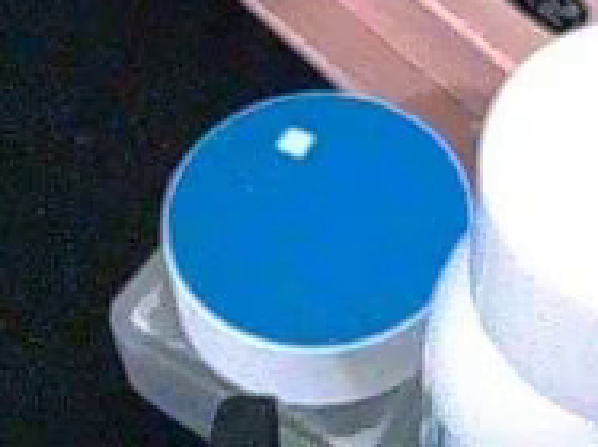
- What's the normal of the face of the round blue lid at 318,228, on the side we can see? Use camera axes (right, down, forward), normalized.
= (-0.05, -0.56, -0.83)
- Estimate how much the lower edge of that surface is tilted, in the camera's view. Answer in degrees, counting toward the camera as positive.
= 34
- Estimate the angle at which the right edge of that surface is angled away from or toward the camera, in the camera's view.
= 3 deg toward.
